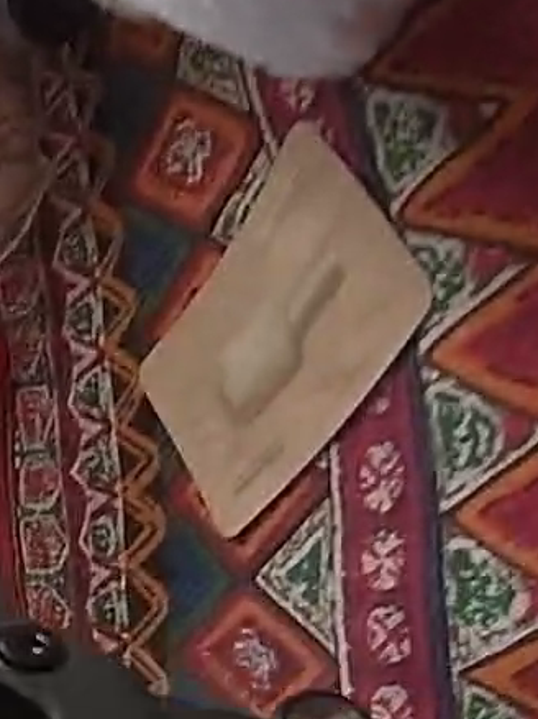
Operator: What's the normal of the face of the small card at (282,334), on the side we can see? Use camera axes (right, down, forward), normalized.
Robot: [-0.70, 0.07, -0.72]
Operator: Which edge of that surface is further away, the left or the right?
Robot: left
